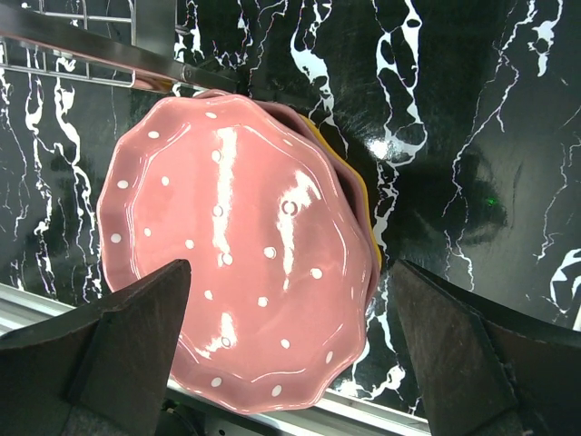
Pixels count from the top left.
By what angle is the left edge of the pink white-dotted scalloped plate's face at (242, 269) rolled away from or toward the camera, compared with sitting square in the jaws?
away by 27°

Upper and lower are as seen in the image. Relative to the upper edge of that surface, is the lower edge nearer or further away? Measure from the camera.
further away

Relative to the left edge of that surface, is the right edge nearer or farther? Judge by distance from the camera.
nearer

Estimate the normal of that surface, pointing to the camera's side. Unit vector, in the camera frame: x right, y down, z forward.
(-0.46, 0.21, -0.86)

